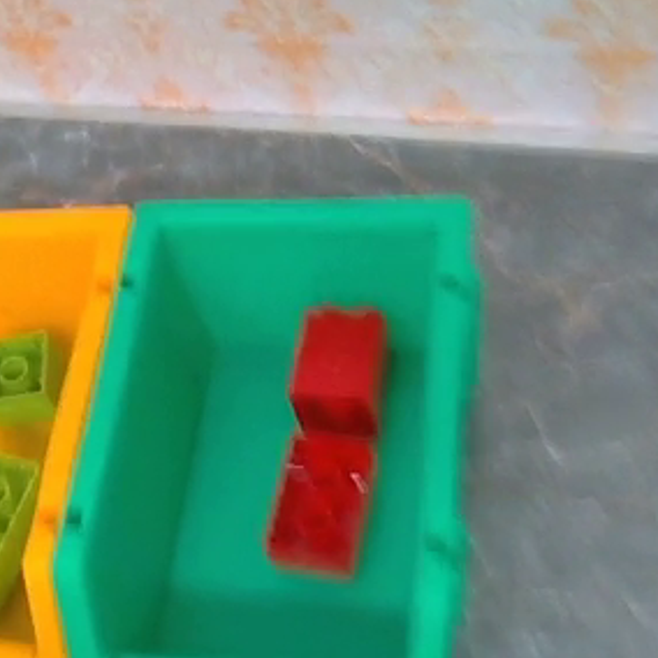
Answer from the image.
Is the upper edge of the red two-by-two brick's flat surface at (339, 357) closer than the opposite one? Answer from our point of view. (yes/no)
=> No
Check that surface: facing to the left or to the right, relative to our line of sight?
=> To the left
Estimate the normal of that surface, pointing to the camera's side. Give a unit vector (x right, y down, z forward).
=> [-0.18, -0.53, -0.83]
